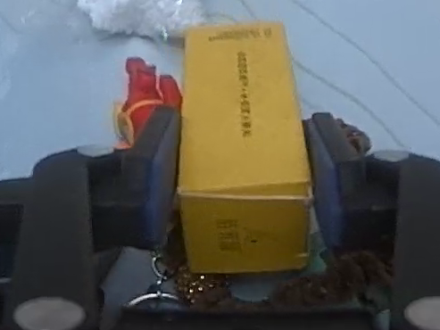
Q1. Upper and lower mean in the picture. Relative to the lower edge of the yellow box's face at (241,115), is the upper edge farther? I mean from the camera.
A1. Yep.

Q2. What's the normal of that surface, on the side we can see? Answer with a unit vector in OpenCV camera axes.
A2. (-0.07, -0.72, -0.69)

